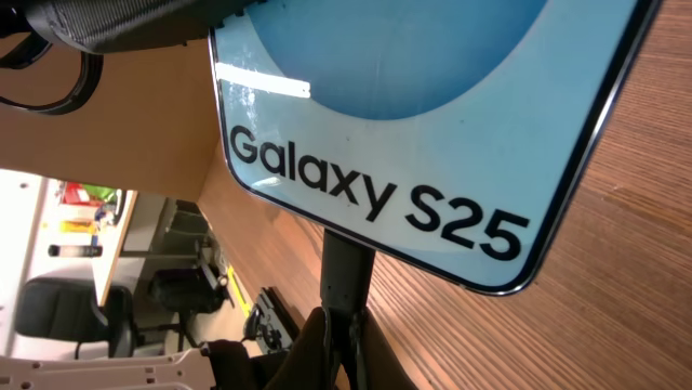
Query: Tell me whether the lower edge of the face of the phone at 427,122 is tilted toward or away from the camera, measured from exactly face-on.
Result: away
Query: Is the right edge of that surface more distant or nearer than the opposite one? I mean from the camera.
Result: nearer
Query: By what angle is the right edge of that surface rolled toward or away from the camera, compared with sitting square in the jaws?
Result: 31° toward
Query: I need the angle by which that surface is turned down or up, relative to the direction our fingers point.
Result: 3° down
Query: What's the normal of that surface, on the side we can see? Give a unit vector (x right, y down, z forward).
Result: (-0.51, 0.39, -0.77)
